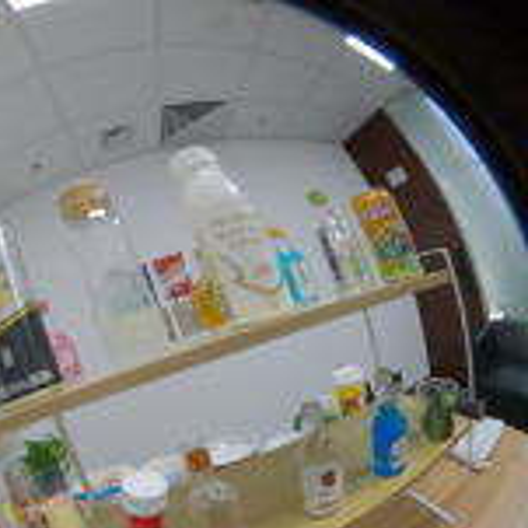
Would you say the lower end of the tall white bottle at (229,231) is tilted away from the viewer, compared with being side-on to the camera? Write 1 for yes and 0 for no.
0

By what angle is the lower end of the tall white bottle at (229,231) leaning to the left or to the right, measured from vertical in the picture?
Right by 28°.

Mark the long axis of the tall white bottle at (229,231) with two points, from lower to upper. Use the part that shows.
(269,317) and (181,151)

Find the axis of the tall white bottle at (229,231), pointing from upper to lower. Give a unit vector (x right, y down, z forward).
[0.39, 0.90, -0.21]

